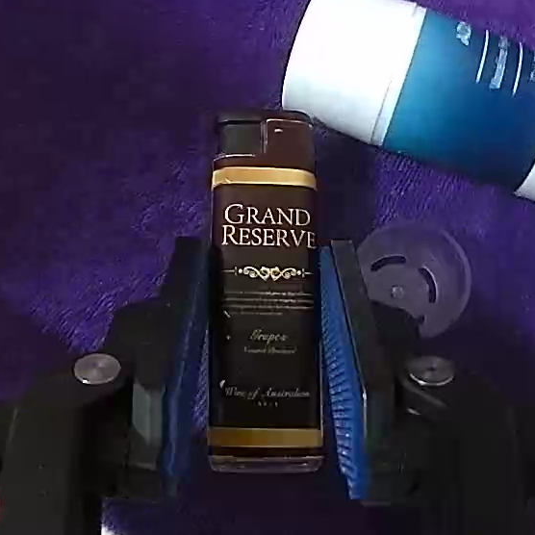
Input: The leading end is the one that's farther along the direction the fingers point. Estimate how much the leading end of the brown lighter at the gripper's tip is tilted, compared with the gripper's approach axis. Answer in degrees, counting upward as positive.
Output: 46
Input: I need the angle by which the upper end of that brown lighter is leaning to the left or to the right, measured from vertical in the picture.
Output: 1° right.
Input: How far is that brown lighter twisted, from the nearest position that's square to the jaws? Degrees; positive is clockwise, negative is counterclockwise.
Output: 1
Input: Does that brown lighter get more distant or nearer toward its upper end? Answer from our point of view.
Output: More distant.
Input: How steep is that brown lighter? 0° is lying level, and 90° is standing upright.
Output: 3°.
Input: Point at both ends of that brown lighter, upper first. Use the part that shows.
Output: (265, 111) and (260, 473)
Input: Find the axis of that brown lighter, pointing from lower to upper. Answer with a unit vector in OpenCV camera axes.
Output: (0.01, -0.97, 0.24)
